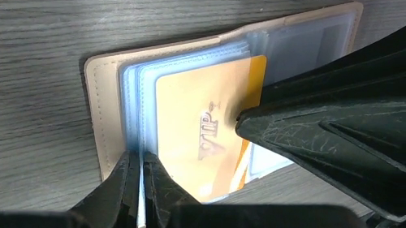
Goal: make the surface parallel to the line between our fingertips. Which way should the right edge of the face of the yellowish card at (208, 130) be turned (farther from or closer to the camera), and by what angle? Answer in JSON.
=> {"turn": "closer", "degrees": 22}
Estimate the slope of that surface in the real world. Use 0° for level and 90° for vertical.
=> 3 degrees
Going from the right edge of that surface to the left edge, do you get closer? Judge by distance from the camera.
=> yes
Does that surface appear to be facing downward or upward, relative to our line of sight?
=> down
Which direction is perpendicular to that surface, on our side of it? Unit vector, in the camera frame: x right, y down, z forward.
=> x=0.51, y=0.47, z=-0.72
